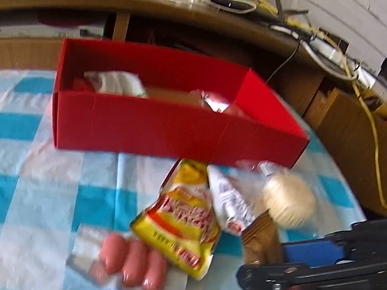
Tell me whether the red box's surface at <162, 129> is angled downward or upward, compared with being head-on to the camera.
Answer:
downward
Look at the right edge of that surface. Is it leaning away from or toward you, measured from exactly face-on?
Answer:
away from me
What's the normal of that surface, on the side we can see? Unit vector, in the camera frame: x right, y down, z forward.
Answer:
[0.22, 0.62, -0.75]
